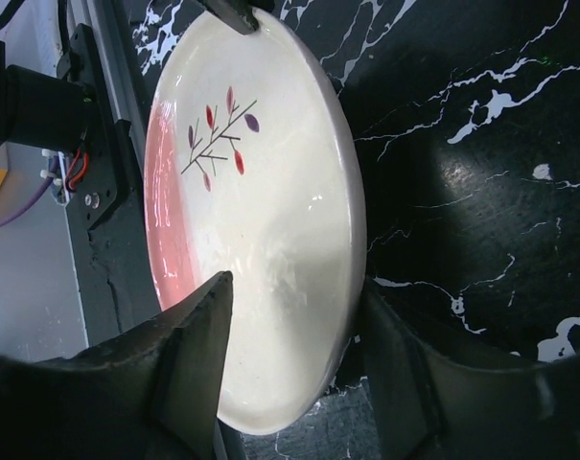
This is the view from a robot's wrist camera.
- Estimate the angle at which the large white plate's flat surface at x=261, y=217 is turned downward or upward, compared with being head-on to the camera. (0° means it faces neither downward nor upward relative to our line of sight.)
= Downward by 3 degrees
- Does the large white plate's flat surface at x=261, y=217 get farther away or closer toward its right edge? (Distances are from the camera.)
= Closer
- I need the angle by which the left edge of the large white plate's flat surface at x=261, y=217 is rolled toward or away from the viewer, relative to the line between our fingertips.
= Away from the viewer by 50 degrees
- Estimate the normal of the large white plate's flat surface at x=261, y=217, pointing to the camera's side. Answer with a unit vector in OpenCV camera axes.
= (-0.77, 0.05, -0.63)
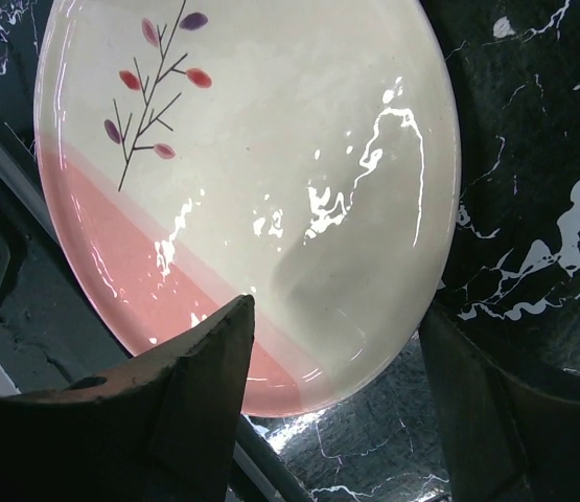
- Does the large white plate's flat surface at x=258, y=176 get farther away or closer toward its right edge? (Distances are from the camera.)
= Closer
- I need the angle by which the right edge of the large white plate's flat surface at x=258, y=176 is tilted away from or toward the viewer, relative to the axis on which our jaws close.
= Toward the viewer by 23 degrees
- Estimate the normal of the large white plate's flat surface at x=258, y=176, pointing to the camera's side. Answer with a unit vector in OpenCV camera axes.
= (-0.50, 0.19, -0.84)
